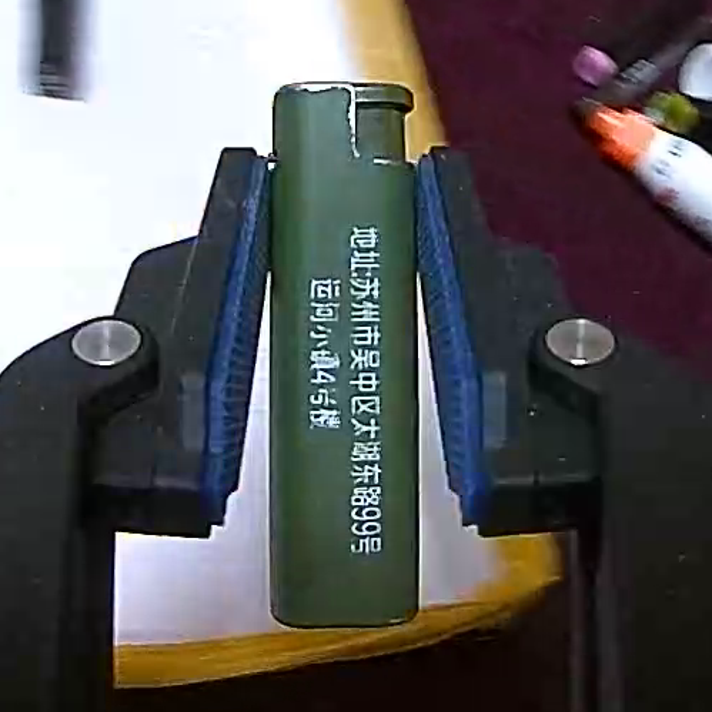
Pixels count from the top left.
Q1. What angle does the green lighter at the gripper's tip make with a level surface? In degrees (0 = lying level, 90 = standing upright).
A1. 25°

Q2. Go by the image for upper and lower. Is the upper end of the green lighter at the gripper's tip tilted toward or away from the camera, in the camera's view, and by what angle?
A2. 2° toward the camera

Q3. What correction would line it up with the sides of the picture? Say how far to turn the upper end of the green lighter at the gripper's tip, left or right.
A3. Turn it 1° right

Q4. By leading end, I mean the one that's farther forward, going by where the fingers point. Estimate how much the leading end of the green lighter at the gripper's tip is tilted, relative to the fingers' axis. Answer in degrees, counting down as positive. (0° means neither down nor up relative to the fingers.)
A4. -50

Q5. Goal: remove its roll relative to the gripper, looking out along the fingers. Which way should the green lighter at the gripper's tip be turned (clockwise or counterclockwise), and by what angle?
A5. Turn it 1° clockwise

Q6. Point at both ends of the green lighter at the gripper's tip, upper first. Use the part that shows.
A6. (341, 81) and (347, 630)

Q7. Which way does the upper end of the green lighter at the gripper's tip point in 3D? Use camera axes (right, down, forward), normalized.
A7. x=-0.01, y=-1.00, z=-0.02

